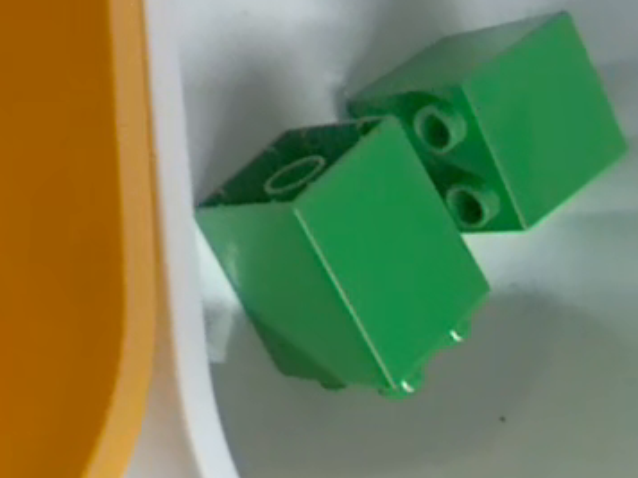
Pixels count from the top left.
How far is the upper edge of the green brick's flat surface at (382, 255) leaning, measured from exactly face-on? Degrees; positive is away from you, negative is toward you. 2
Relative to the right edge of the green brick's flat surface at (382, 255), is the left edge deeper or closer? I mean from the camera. closer
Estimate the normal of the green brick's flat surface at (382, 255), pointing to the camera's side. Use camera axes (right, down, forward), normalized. x=0.65, y=-0.03, z=-0.76
